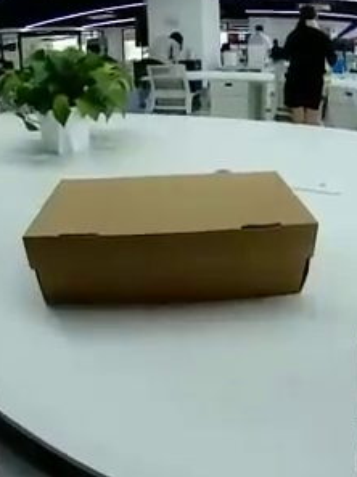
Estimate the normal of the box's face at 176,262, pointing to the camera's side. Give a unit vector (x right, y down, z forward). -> (0.03, 0.53, -0.85)
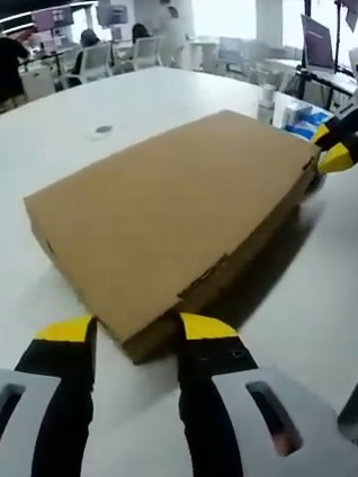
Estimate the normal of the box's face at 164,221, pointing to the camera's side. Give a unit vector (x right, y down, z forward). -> (0.06, -0.64, -0.77)
